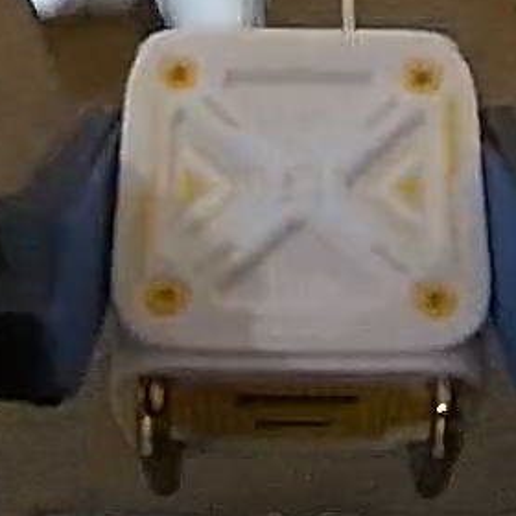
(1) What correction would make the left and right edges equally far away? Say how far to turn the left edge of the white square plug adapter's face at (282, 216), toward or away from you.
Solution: Turn it toward me by 2°
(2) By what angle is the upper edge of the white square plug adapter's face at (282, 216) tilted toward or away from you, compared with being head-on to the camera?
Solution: Away by 27°
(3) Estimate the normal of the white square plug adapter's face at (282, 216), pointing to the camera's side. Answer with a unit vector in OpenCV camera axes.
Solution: x=-0.05, y=-0.42, z=-0.90
